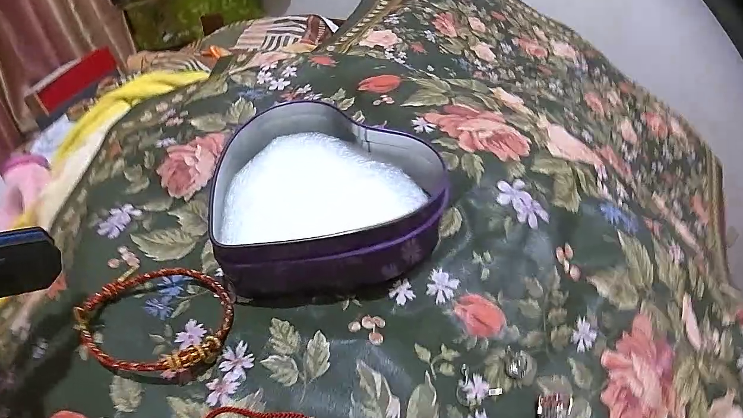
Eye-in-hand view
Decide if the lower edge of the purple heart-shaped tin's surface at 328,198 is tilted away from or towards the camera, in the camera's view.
Towards the camera.
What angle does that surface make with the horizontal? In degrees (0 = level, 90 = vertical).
4 deg.
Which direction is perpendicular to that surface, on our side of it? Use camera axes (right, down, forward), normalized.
[0.04, -0.71, -0.71]
